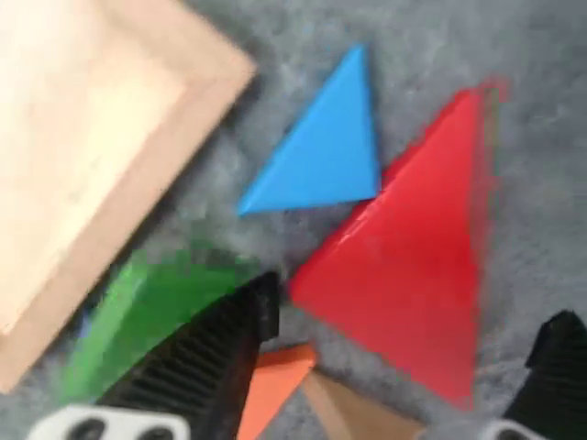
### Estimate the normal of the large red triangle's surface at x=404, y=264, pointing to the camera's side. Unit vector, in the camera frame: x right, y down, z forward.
(0.06, 0.43, -0.90)

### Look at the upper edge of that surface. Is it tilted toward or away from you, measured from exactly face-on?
Toward

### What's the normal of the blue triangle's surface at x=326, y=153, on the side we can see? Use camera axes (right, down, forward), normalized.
(0.00, 0.37, -0.93)

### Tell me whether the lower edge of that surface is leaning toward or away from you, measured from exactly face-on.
Away

